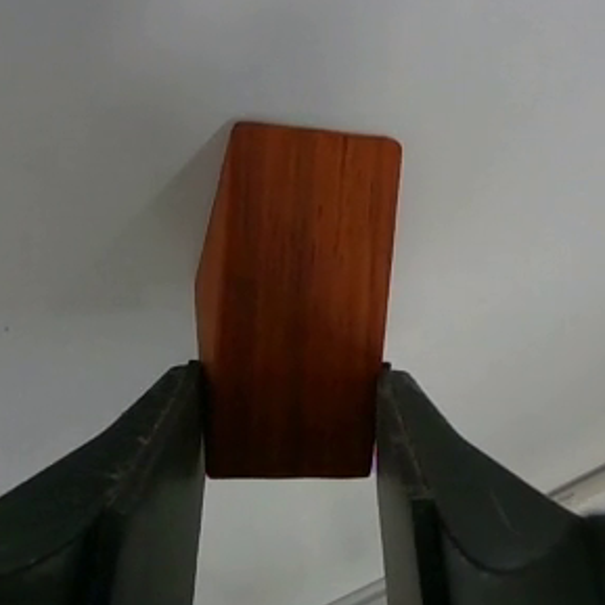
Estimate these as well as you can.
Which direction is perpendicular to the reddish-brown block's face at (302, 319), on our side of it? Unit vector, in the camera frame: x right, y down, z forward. (0.07, 0.17, -0.98)
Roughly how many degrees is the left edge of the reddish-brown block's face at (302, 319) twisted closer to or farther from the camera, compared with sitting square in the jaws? Closer by 5 degrees
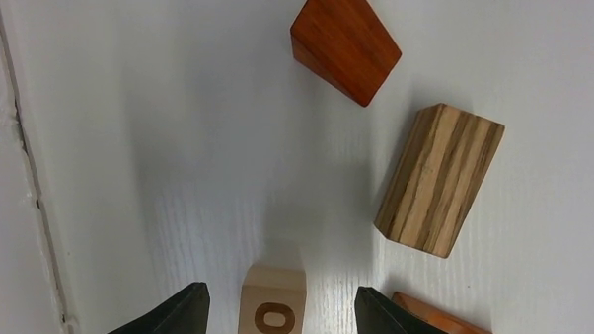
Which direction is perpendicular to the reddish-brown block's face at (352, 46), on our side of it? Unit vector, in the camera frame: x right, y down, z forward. (0.54, 0.42, -0.73)
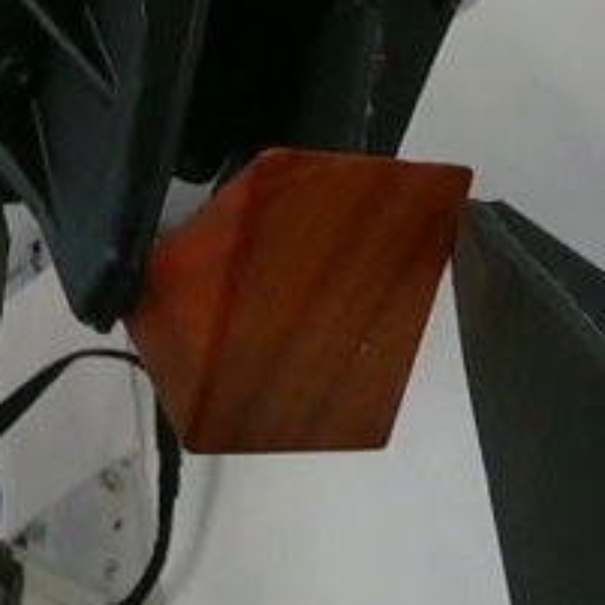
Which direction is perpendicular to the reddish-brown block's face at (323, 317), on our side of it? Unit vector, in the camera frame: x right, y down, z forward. (0.26, 0.47, -0.84)
